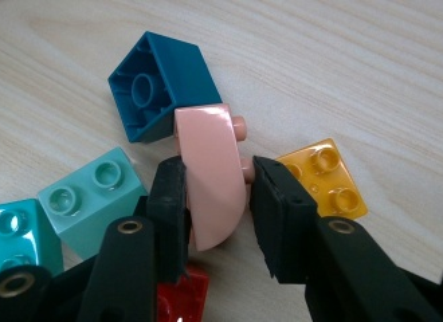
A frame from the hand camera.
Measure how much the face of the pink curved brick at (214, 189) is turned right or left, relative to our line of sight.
Right by 7°.

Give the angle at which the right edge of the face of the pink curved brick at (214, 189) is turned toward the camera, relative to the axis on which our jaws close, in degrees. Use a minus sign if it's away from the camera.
-3

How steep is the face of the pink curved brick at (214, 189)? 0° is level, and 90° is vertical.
8°.

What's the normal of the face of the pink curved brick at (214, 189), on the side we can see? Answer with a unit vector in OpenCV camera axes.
[0.15, -0.08, -0.99]

